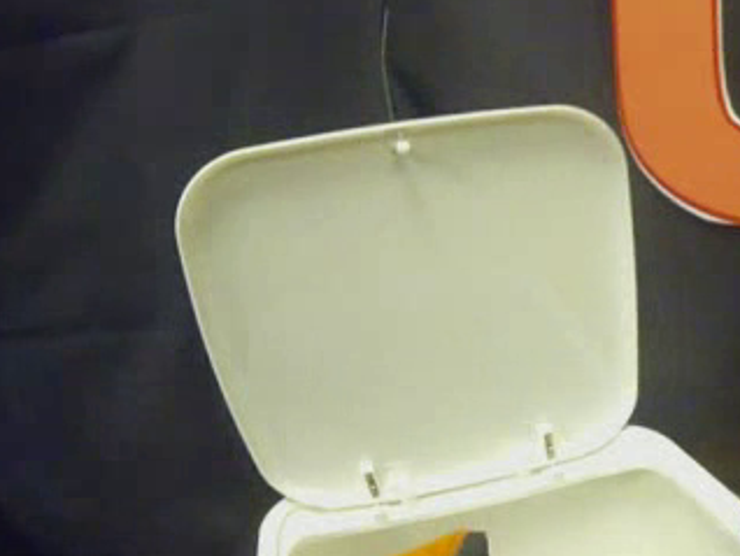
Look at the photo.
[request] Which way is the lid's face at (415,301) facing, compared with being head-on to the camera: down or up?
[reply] down
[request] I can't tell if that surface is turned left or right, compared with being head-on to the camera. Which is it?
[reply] right
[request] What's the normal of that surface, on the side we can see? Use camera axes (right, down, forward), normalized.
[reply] [0.10, 0.37, -0.92]
